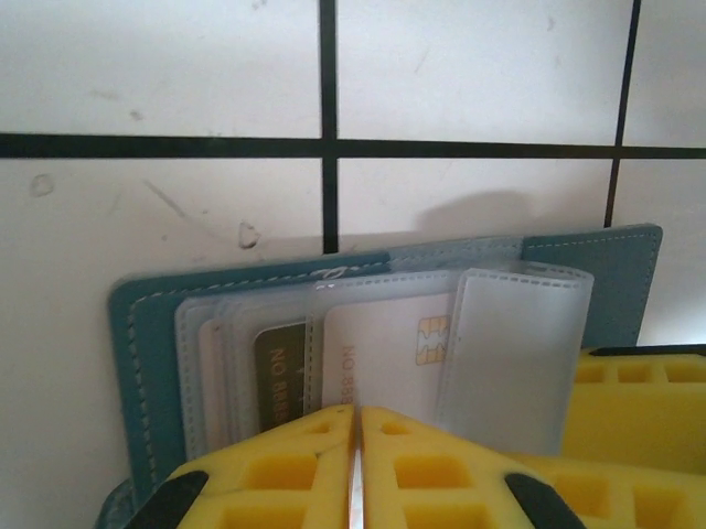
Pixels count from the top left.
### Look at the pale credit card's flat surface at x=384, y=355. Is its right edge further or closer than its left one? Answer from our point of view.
further

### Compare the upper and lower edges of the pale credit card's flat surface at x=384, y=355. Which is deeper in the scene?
lower

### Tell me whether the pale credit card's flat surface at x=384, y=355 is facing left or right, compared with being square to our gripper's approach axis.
right

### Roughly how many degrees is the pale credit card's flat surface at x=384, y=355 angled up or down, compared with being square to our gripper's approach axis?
14° up

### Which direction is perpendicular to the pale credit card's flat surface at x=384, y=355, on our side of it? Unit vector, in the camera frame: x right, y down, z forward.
x=0.37, y=0.19, z=-0.91

